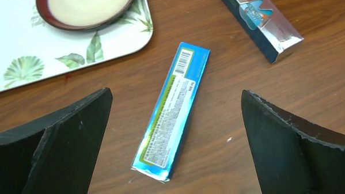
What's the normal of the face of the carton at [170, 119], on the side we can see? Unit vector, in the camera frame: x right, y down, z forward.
(-0.12, -0.25, -0.96)

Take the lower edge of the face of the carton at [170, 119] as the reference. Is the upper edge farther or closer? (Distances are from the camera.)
Farther.

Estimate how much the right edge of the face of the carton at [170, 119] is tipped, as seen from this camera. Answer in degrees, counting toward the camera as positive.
8

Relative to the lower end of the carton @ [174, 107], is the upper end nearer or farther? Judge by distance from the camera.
Farther.

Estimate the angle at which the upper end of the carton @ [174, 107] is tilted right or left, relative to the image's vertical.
Right by 19°.

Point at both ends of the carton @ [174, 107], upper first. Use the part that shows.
[195, 44] and [150, 177]

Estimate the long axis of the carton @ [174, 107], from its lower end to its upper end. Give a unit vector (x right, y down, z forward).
(0.32, -0.93, 0.20)

